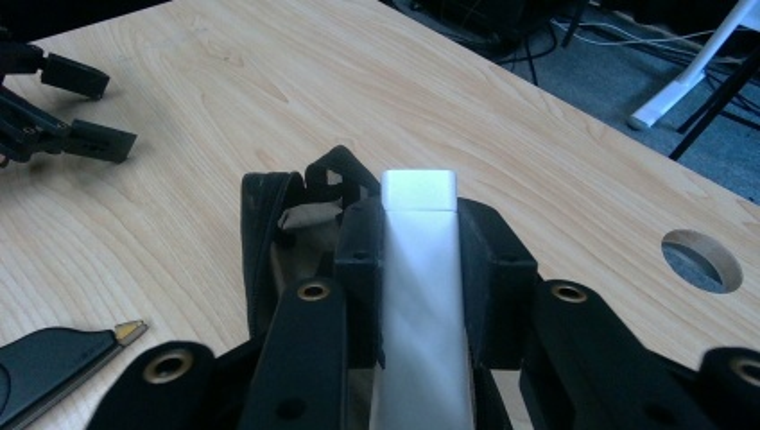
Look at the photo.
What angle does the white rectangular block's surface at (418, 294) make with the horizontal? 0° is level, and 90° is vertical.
15°
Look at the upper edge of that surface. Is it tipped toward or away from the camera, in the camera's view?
away
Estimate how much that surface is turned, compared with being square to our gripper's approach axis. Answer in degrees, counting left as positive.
1
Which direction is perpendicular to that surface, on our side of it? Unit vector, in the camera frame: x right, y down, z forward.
[0.00, -0.38, -0.93]
